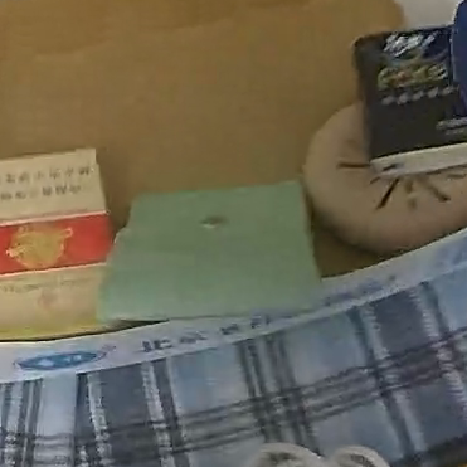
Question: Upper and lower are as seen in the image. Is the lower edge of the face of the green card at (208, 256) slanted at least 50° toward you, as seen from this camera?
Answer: yes

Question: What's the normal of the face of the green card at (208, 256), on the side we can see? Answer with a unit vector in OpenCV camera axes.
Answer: x=-0.09, y=-0.89, z=-0.45

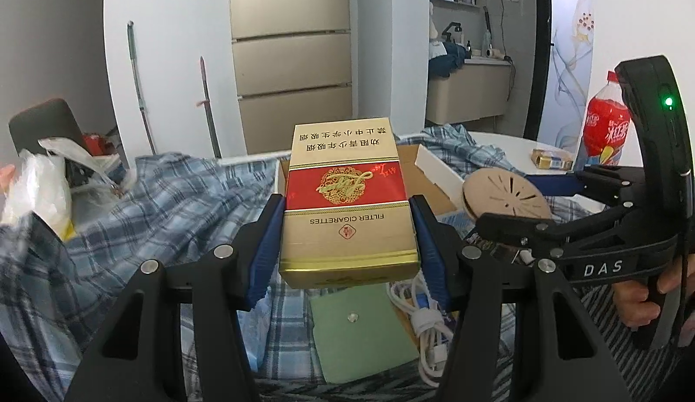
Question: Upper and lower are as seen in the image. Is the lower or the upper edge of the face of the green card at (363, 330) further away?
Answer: upper

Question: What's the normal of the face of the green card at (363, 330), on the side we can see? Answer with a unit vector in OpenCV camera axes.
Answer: x=-0.22, y=-0.82, z=-0.53

